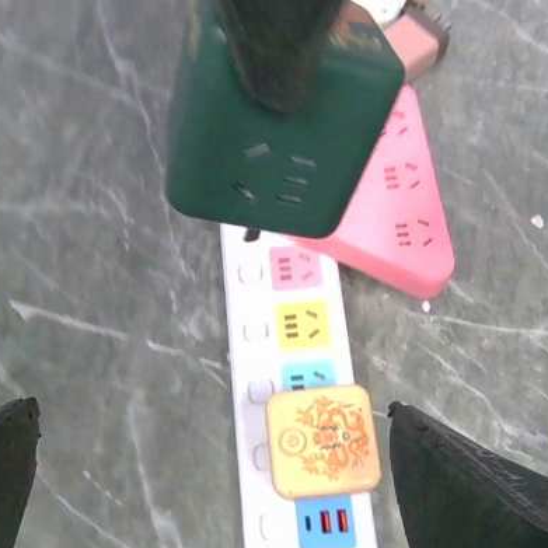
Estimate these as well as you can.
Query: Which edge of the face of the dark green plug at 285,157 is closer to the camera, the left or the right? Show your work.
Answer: Normal (right, down, forward): (0.11, 0.68, -0.73)
Result: Left
